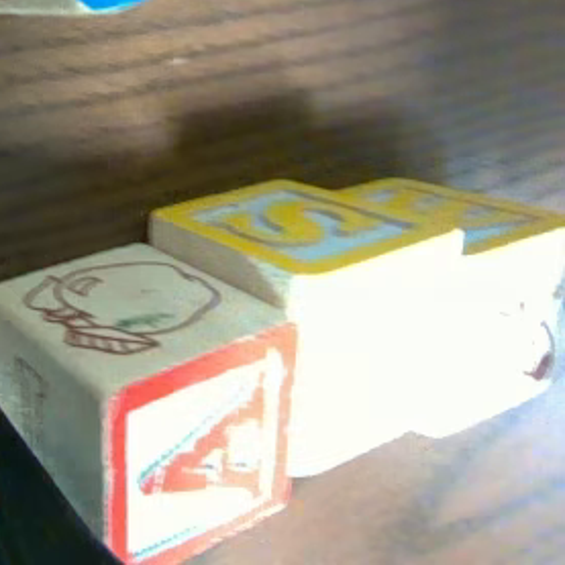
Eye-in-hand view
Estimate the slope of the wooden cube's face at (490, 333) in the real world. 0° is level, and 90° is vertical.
1°
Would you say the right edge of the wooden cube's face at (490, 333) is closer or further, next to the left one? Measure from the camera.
further
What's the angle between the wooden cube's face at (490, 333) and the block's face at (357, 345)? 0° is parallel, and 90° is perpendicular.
2°
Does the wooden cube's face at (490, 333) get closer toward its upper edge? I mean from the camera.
yes
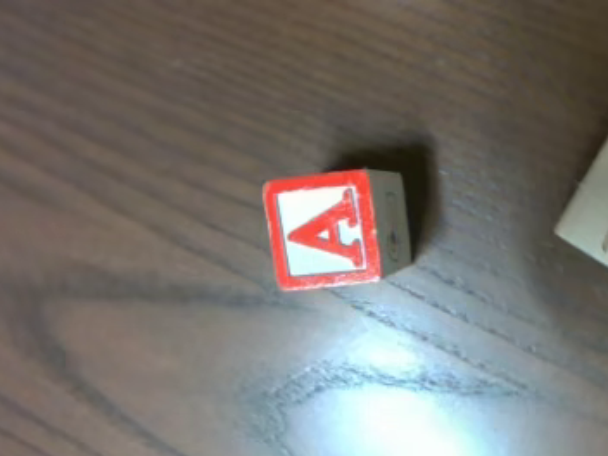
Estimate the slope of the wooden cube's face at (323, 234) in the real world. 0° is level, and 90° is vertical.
1°
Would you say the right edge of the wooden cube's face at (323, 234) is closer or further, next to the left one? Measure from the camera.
closer
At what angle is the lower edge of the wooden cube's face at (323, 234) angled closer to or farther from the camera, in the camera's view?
5° farther from the camera
